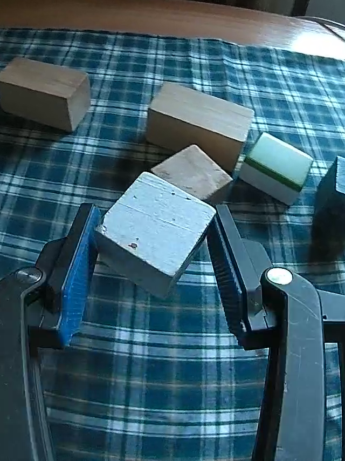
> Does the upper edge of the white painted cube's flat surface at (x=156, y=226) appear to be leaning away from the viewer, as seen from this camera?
Yes.
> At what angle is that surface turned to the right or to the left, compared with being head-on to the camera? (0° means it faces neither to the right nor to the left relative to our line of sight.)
5 degrees to the right.
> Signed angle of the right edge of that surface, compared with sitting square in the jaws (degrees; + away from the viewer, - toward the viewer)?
3
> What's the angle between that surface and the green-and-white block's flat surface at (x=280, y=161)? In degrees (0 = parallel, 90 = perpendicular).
2 degrees.
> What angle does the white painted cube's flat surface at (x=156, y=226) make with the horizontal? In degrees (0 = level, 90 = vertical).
5 degrees.
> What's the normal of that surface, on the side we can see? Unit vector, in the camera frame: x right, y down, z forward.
[0.12, -0.40, -0.91]
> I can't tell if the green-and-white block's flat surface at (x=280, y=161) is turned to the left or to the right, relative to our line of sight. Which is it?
To the right.
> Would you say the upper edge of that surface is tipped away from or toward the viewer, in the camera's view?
Away from the viewer.
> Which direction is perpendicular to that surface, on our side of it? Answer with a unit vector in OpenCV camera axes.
[0.09, -0.40, -0.91]
